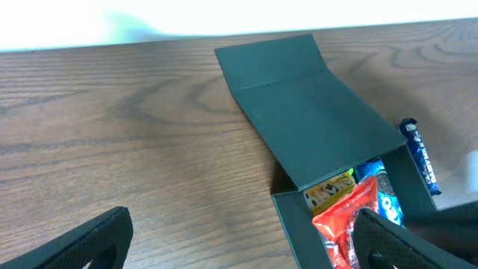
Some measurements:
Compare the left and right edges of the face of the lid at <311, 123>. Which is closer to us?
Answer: the left edge
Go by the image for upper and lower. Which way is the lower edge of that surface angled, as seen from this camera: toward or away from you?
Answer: toward
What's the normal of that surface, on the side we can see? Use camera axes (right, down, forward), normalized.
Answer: (0.10, -0.64, -0.76)
